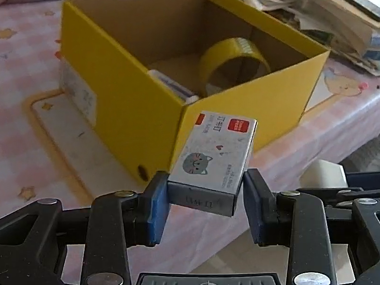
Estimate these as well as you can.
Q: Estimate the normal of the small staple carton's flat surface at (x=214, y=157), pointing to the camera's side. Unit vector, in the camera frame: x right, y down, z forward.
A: x=-0.06, y=-0.75, z=-0.66
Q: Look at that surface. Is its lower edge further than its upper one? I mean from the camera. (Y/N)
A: N
